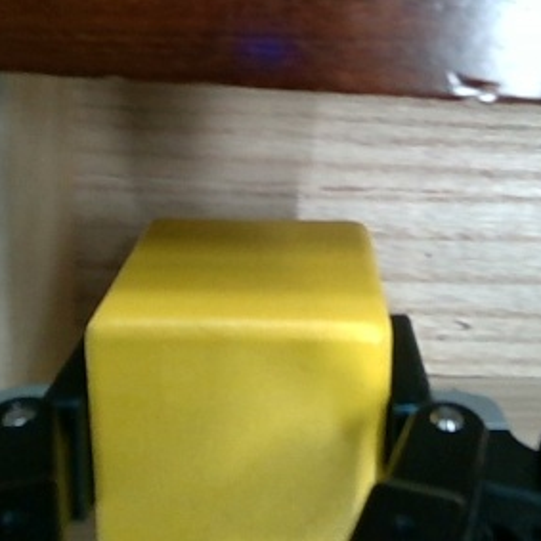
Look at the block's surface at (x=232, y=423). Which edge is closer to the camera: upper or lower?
upper
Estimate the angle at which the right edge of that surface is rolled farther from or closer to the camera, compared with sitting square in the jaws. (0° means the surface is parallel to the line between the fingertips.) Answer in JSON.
{"direction": "none", "degrees": 0}
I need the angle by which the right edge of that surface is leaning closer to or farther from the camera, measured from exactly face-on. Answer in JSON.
{"direction": "closer", "degrees": 6}
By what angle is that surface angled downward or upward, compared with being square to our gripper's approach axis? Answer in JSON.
{"direction": "down", "degrees": 2}
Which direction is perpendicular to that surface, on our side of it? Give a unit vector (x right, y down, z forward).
[-0.04, 0.39, -0.92]
